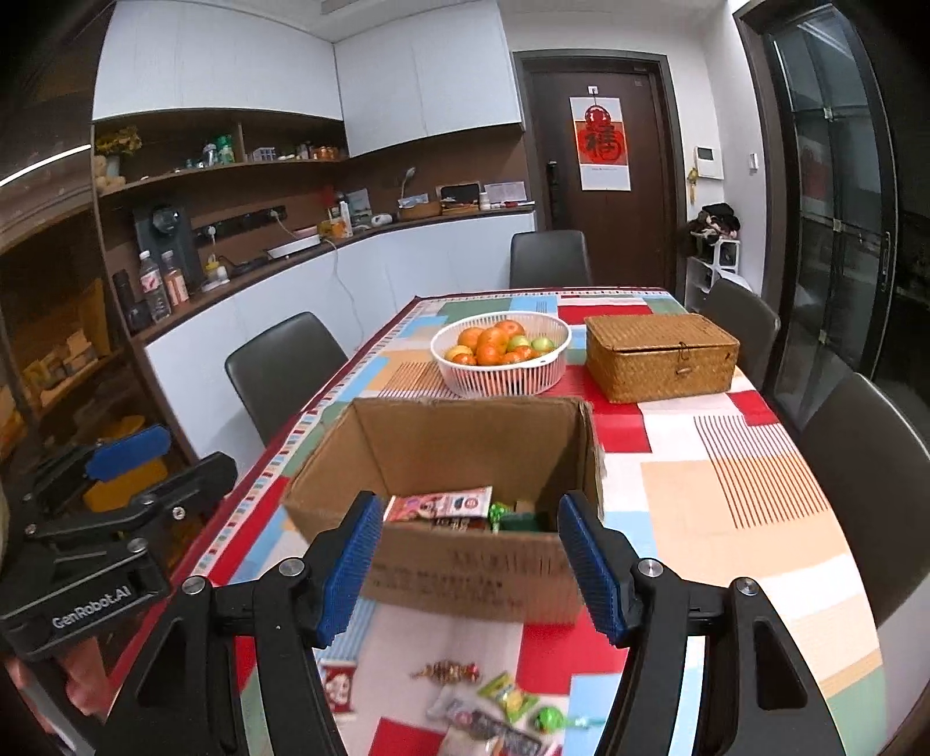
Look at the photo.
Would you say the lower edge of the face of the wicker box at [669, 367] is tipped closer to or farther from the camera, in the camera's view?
farther

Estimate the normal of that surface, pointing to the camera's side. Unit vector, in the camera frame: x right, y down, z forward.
[-0.04, 0.45, -0.89]

